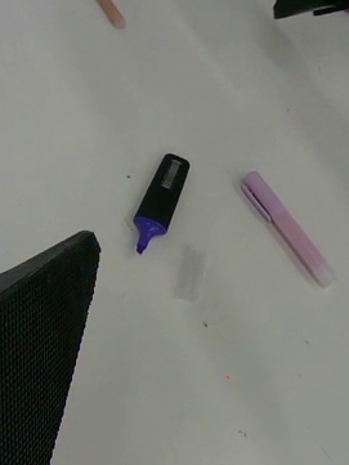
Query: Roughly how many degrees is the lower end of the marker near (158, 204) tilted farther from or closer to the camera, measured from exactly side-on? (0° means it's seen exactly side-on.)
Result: 34 deg closer
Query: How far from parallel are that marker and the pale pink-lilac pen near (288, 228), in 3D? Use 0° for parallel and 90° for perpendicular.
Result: 59 deg
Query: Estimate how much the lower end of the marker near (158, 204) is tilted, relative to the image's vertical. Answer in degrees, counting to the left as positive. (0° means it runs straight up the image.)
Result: 24
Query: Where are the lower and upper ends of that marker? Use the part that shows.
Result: (137, 252) and (179, 157)
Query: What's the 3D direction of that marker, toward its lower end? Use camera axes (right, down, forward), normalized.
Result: x=-0.31, y=0.79, z=-0.52
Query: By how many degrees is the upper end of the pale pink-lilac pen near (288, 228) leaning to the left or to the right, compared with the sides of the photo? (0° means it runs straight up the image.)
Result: 39 deg left
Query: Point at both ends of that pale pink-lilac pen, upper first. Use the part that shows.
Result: (245, 176) and (332, 283)
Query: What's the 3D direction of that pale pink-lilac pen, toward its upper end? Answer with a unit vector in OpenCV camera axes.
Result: x=-0.60, y=-0.78, z=0.17
